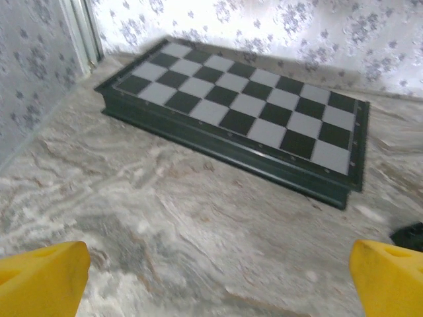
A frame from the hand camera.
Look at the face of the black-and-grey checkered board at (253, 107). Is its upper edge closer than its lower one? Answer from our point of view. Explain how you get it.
Normal (right, down, forward): [0.07, -0.65, -0.76]
Result: no
